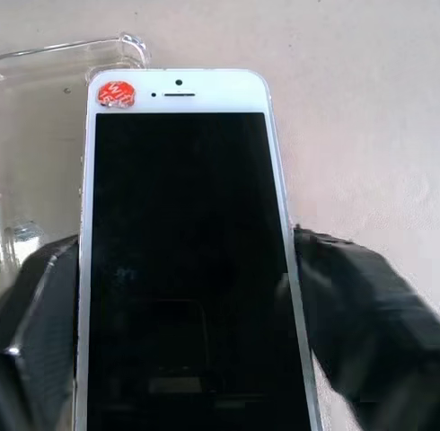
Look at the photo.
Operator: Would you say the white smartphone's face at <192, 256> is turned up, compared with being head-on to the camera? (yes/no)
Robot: Yes
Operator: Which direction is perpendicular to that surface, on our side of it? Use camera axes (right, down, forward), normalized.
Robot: [0.20, -0.37, -0.91]
